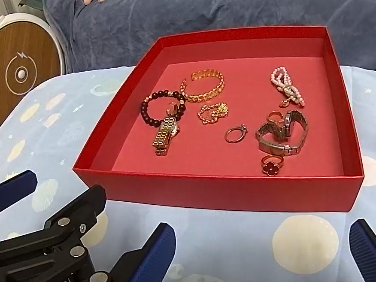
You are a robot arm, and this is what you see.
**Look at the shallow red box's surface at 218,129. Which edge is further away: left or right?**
left

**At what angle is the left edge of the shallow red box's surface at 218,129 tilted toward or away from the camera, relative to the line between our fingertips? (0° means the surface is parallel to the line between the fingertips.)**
away by 5 deg

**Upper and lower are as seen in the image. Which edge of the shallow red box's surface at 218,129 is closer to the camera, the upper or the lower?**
lower

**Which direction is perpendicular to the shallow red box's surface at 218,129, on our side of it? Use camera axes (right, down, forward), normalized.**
[-0.29, -0.66, -0.69]

